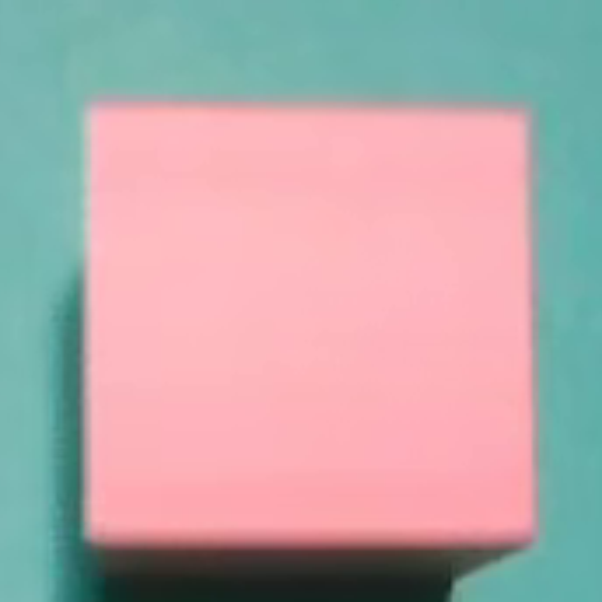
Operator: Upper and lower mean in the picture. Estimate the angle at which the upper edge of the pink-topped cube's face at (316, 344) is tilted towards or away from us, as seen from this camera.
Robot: 12 deg away
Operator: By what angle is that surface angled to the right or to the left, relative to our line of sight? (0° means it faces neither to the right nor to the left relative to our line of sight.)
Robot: 4 deg right
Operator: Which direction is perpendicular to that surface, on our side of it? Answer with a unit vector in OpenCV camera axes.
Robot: [0.05, -0.23, -0.97]
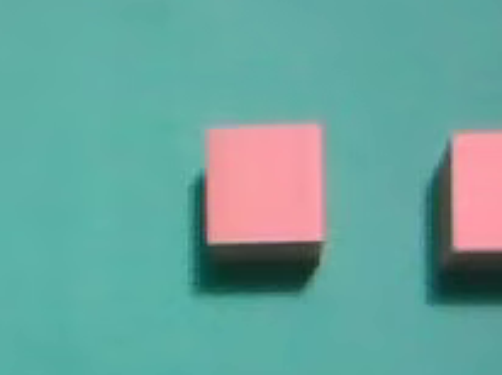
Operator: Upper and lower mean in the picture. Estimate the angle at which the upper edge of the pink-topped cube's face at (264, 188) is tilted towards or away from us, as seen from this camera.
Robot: 13 deg away
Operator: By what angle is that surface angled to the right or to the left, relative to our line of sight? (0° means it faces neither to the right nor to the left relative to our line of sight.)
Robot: 4 deg left
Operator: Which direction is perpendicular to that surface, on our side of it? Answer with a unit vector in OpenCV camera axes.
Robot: [-0.09, -0.22, -0.97]
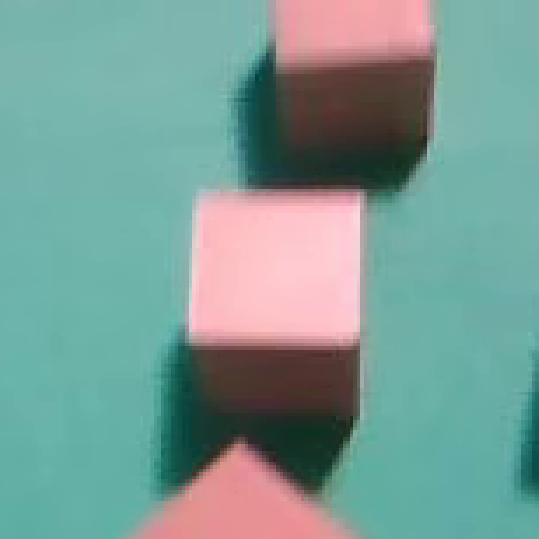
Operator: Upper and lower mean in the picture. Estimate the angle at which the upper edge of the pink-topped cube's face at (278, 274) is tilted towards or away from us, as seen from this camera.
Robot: 35 deg away
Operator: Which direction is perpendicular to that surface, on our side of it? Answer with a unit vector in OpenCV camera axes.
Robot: [-0.08, -0.57, -0.82]
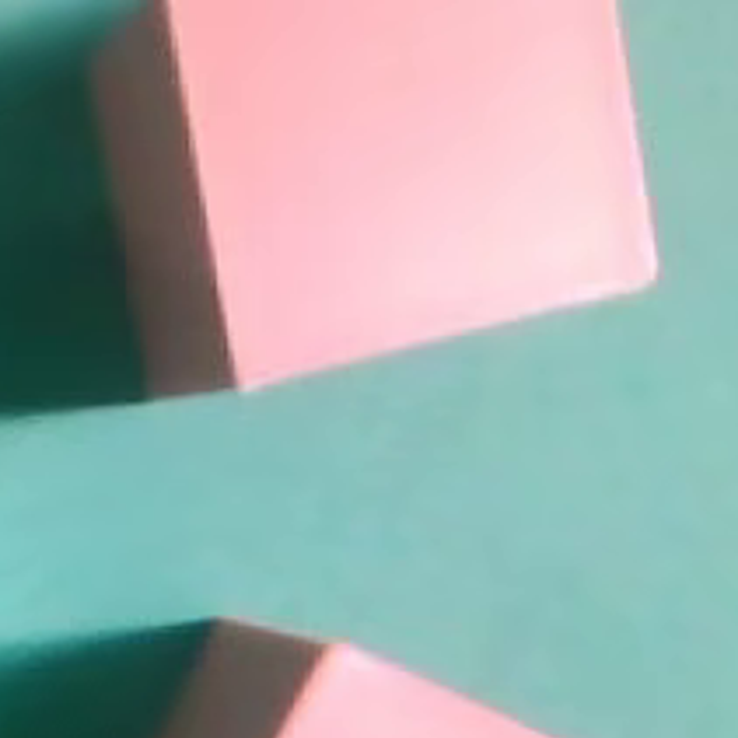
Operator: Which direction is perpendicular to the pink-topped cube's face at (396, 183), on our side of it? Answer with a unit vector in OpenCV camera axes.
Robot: [0.30, -0.06, -0.95]
